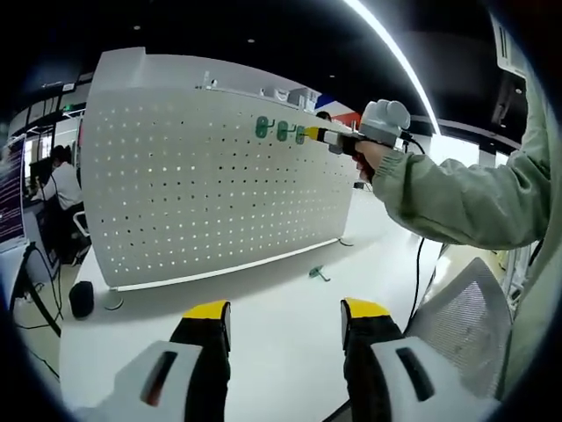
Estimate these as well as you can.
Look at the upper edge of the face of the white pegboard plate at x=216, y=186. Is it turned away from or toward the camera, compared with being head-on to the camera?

Toward the camera.

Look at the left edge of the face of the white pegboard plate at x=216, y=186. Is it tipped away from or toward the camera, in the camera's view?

Toward the camera.

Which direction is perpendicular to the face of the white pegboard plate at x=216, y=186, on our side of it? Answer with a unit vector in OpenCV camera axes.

x=0.58, y=0.30, z=-0.75

